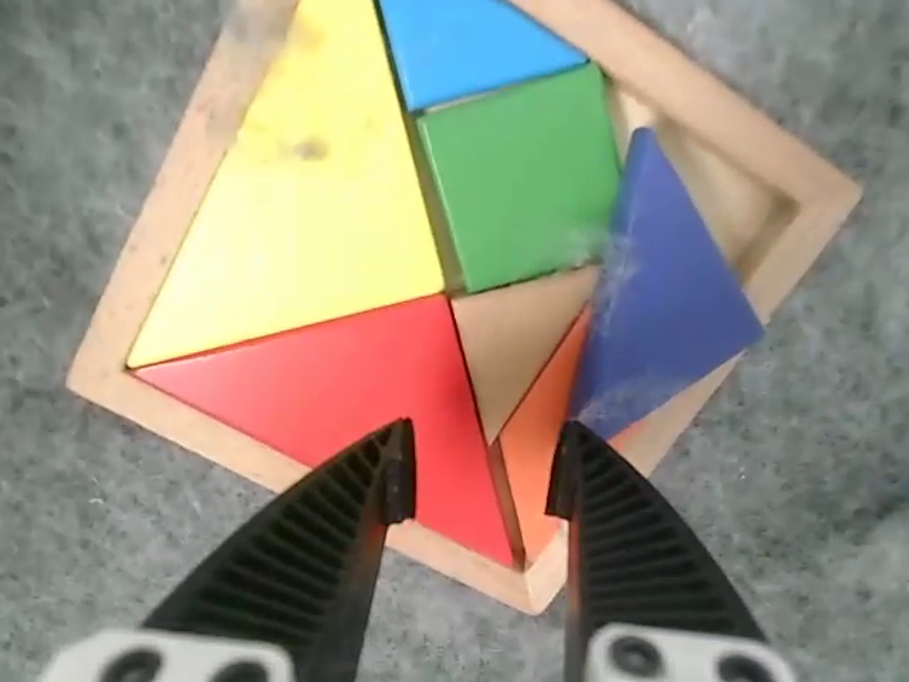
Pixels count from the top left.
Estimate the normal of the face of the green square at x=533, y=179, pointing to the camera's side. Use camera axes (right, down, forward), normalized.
(0.03, 0.26, -0.96)
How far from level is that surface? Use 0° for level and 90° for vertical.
1°.
